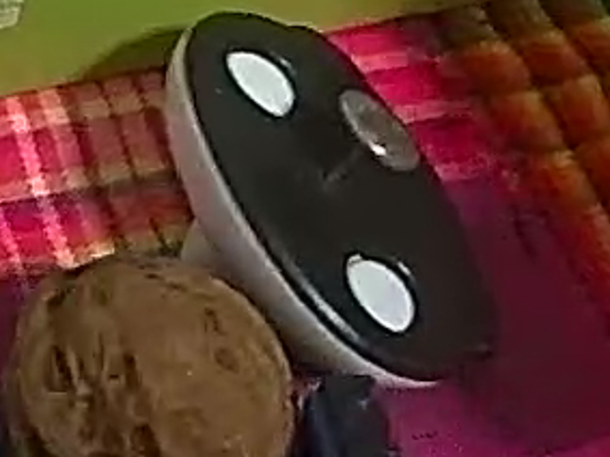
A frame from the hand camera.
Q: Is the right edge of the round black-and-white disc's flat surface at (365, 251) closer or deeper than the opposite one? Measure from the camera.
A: Deeper.
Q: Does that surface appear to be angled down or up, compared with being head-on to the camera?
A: Up.
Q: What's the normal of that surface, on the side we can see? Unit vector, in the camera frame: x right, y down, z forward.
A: x=0.64, y=-0.47, z=-0.61
